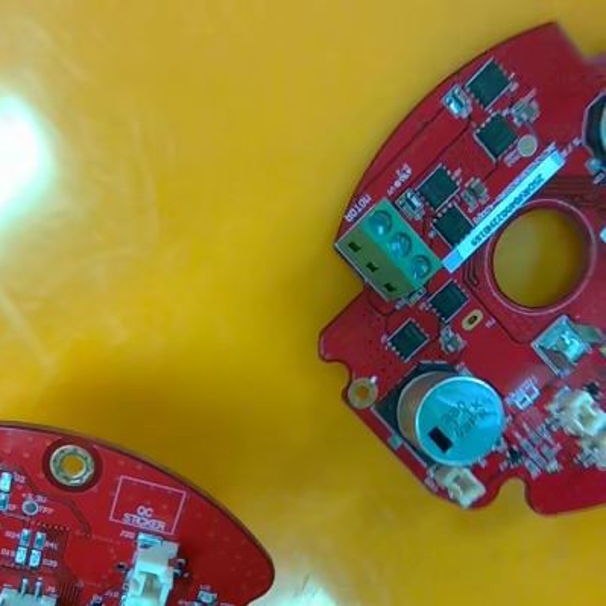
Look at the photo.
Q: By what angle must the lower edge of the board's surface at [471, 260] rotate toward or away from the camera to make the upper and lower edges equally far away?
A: Turn it 5° away from the camera.
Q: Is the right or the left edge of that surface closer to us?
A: Left.
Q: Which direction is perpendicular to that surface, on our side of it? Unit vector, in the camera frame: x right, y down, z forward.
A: [0.10, -0.03, -0.99]
